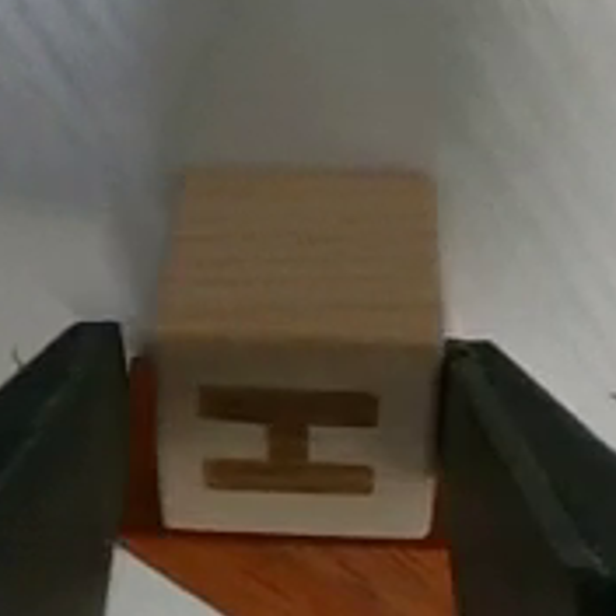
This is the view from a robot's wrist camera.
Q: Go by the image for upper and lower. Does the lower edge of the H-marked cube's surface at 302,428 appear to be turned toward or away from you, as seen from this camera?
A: Away from me
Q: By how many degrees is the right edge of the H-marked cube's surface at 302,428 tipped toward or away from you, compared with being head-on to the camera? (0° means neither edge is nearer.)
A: 2° toward me
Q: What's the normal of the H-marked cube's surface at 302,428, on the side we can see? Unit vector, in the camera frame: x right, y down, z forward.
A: (-0.02, 0.62, -0.79)
